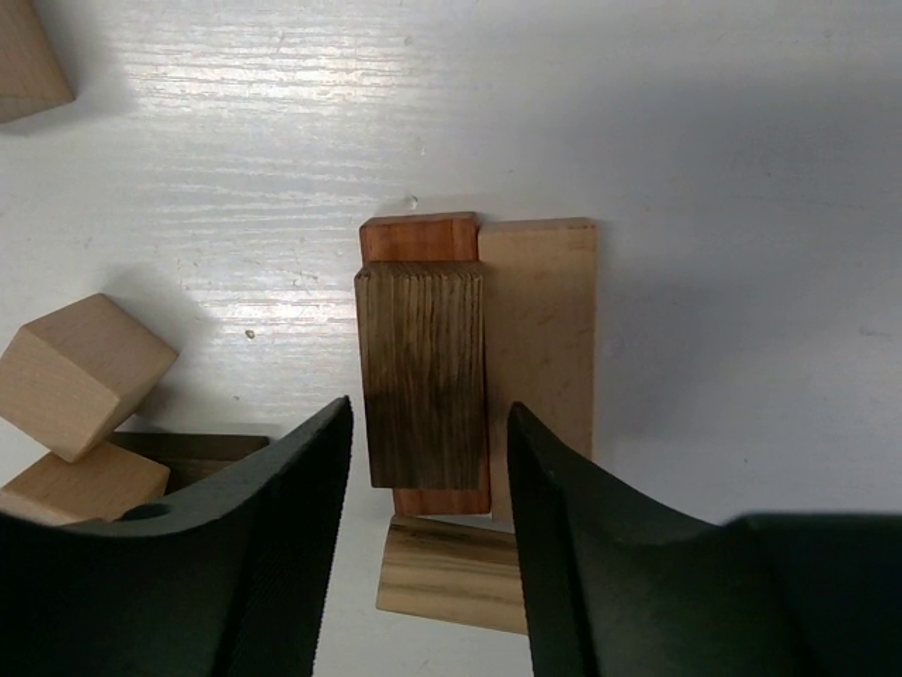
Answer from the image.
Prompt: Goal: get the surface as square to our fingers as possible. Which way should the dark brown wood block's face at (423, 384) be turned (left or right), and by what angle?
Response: turn it 4° right

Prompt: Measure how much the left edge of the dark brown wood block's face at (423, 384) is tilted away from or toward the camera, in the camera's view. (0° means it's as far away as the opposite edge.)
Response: 7° away from the camera

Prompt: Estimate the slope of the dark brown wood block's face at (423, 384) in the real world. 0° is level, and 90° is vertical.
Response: 2°

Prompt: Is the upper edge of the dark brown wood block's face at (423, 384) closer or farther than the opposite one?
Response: closer

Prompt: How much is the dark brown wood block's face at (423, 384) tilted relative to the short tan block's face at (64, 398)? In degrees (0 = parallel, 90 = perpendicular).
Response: 3°

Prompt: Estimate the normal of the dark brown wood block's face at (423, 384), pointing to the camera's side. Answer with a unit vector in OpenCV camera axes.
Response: [-0.07, 0.38, -0.92]

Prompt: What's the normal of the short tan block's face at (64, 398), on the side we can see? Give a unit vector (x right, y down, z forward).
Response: [-0.04, 0.33, -0.94]

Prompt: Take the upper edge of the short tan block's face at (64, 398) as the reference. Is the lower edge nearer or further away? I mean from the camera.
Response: further away

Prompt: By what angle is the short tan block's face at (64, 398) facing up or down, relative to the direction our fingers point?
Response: 31° up

